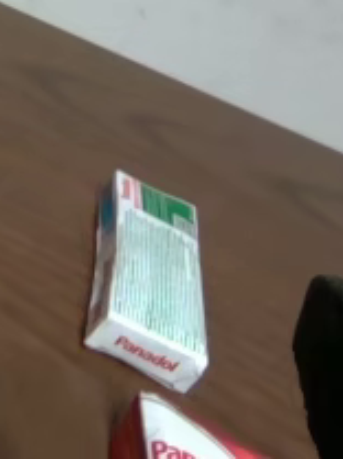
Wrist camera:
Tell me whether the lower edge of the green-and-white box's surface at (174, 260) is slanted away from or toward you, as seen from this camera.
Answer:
toward me
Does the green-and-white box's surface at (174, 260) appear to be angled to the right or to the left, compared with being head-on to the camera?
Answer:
to the right
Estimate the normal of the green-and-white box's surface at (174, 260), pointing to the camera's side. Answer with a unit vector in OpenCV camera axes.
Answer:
[0.46, -0.71, -0.52]
